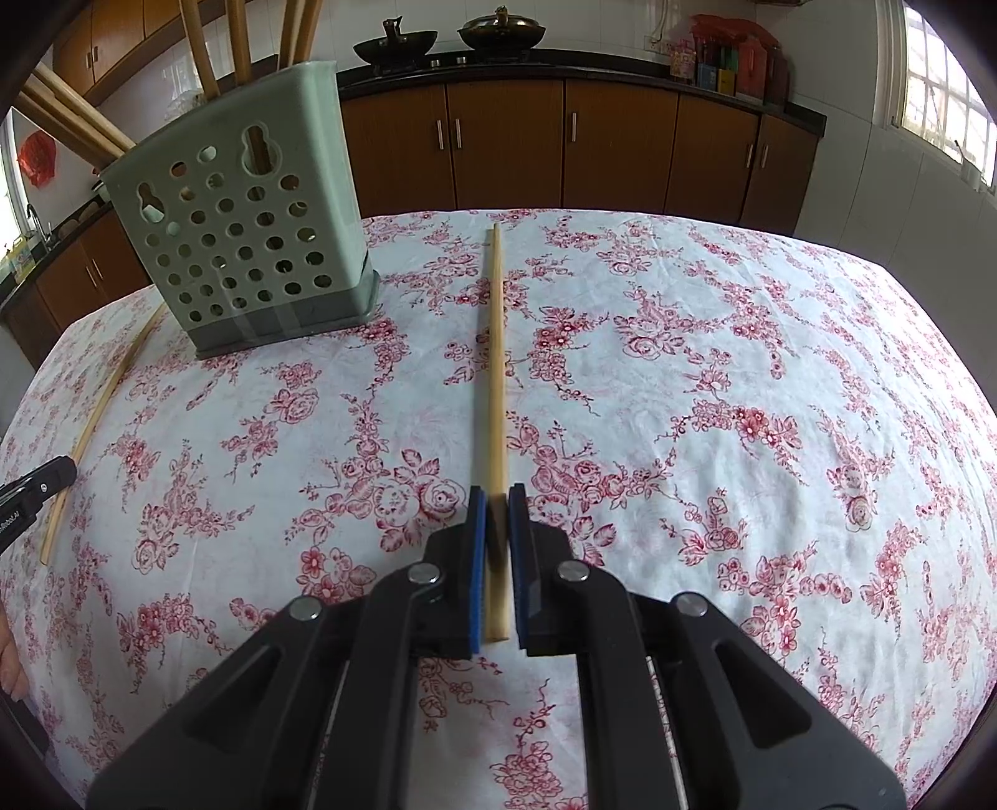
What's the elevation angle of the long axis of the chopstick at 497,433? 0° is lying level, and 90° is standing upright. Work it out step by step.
Ends: upper 496,224; lower 498,641
Axis, lower to upper (right, down, forward): x=-0.01, y=-0.77, z=0.64
Up: x=-0.02, y=-0.64, z=-0.77
Result: 0°.
